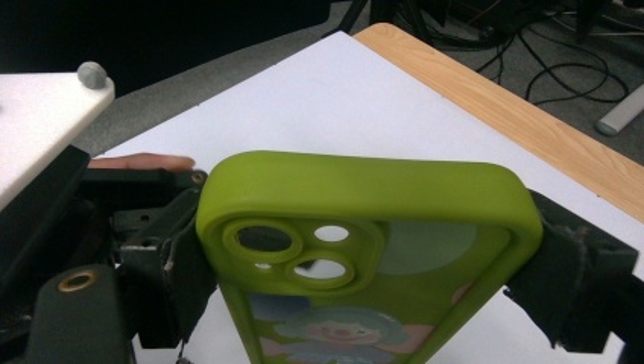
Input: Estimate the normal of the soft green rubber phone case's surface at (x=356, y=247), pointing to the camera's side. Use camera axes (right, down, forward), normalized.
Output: x=-0.02, y=0.71, z=-0.71
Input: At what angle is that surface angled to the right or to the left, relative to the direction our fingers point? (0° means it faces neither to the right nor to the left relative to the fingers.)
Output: To the left by 1 degree.
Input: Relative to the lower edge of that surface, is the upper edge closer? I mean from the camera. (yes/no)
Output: Yes.
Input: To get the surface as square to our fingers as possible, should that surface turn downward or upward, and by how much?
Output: Turn it upward by 27 degrees.
